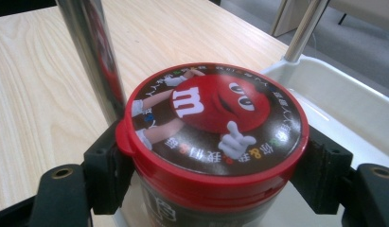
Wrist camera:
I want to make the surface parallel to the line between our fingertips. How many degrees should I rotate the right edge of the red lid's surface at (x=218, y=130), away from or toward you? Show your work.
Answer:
Normal (right, down, forward): [0.08, -0.70, -0.71]
Line between the fingertips: [1.00, 0.01, 0.04]
Result: turn it toward me by 3°
